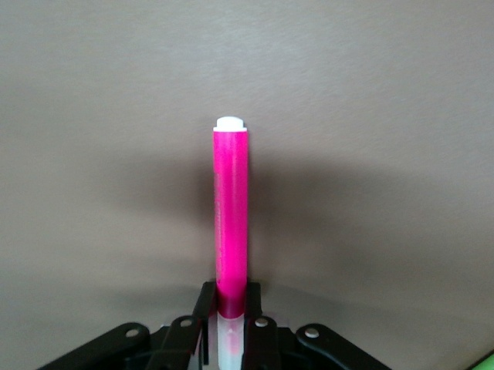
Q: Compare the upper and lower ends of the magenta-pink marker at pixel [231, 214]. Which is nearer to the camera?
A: Upper.
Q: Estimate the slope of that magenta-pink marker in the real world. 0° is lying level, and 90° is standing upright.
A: 0 deg.
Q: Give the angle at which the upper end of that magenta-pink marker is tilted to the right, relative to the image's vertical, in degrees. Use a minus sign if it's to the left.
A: -1
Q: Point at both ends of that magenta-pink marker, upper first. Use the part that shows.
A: [229, 116] and [233, 318]
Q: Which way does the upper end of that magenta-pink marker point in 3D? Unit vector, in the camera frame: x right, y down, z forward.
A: [-0.01, -0.97, -0.23]
